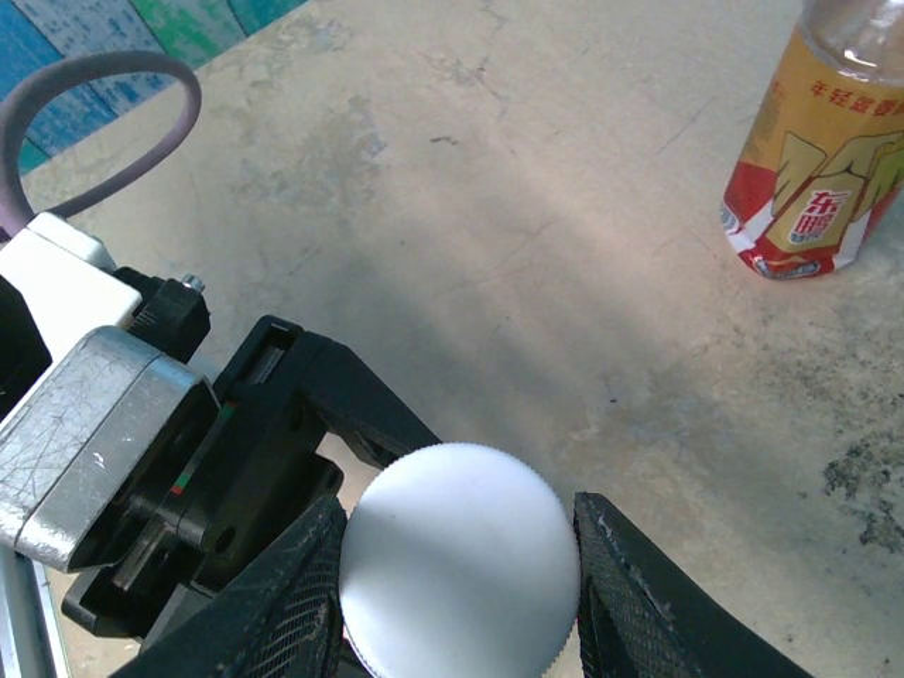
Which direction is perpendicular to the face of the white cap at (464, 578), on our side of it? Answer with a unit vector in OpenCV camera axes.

x=0.01, y=-0.30, z=-0.95

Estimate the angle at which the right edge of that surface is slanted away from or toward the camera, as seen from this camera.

2° away

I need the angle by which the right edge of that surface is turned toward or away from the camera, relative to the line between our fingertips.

2° away

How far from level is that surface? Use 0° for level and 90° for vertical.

15°

